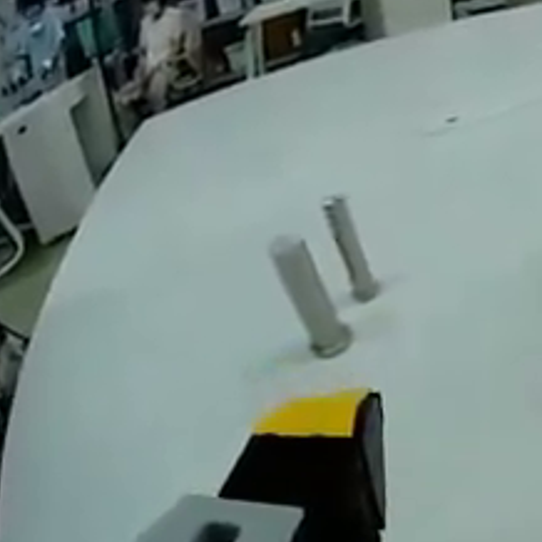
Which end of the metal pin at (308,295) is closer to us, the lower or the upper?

Upper.

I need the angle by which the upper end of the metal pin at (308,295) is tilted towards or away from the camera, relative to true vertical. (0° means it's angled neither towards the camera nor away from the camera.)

1 degree away.

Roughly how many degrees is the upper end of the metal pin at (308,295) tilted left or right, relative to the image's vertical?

25 degrees left.

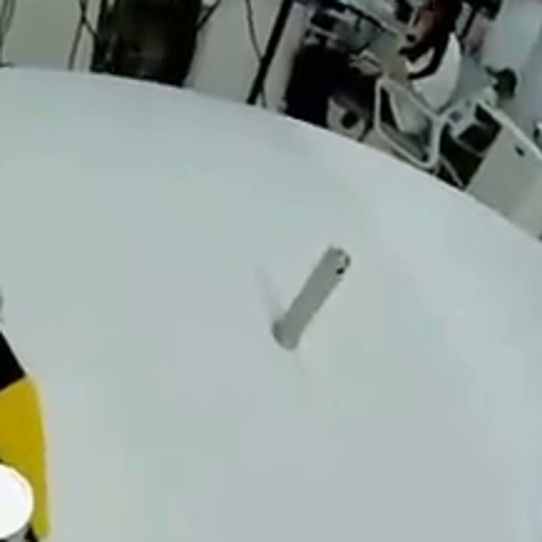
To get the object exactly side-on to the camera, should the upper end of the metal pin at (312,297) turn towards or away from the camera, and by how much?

Turn it 31 degrees away from the camera.

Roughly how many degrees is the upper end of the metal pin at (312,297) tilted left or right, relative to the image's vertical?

35 degrees right.

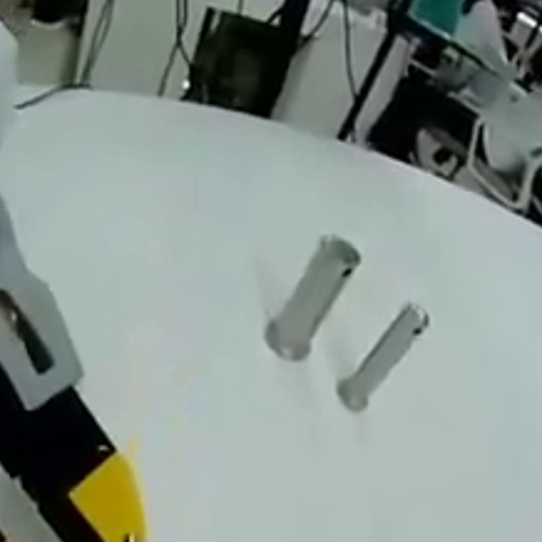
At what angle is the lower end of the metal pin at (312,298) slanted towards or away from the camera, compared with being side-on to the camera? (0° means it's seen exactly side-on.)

34 degrees away.

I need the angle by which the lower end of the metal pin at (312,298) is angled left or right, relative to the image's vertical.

31 degrees left.

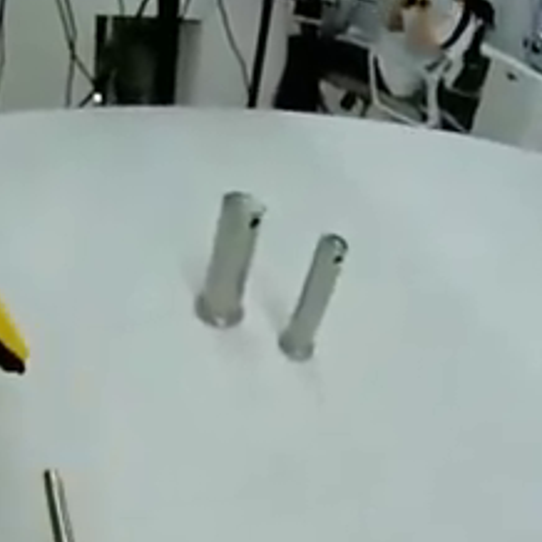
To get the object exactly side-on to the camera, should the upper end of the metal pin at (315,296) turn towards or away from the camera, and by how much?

Turn it 33 degrees away from the camera.

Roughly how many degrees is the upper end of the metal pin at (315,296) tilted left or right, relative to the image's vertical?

21 degrees right.

